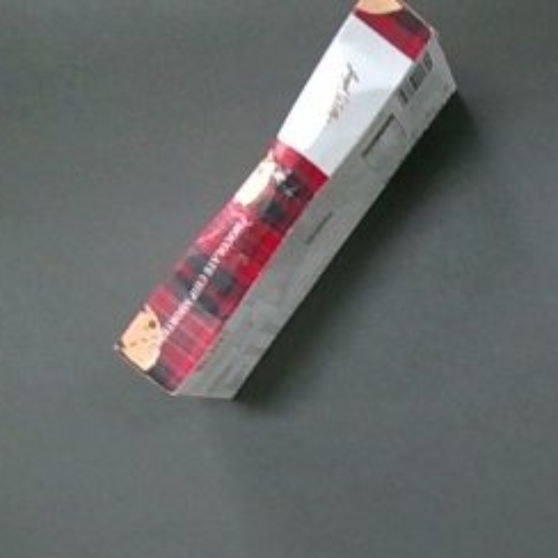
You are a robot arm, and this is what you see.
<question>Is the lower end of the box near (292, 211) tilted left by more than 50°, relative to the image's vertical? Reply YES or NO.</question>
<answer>NO</answer>
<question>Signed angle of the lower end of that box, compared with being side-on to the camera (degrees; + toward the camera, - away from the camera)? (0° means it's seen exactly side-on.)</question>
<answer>-1</answer>
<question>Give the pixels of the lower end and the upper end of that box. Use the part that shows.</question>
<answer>(163, 389) and (427, 25)</answer>
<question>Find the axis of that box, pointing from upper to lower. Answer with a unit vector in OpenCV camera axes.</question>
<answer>[-0.59, 0.80, 0.08]</answer>
